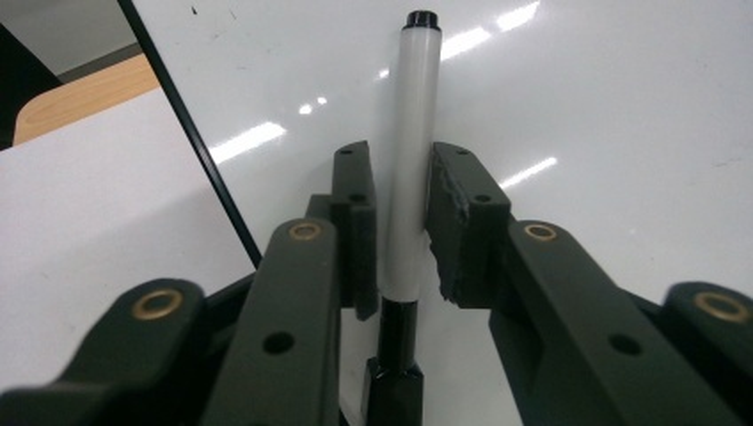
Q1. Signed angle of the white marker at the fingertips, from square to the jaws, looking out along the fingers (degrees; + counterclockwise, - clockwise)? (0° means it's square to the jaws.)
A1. -4

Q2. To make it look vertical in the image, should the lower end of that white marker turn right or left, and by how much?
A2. turn it 5 degrees right

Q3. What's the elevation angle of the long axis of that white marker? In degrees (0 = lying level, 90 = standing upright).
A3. 40 degrees

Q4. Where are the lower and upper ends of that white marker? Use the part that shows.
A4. [399, 301] and [423, 11]

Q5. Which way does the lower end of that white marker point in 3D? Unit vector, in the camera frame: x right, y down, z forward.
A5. (-0.07, 0.98, 0.18)

